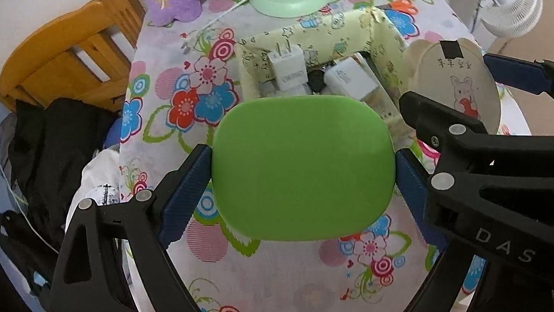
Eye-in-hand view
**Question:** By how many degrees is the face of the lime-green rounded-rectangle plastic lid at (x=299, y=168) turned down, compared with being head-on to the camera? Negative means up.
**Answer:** 0

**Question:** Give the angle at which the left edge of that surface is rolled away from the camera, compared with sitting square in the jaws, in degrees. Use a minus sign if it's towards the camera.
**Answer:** 2

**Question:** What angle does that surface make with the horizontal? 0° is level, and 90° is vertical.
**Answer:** 12°

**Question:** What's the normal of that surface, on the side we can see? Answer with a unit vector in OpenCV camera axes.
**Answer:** (-0.12, -0.05, -0.99)

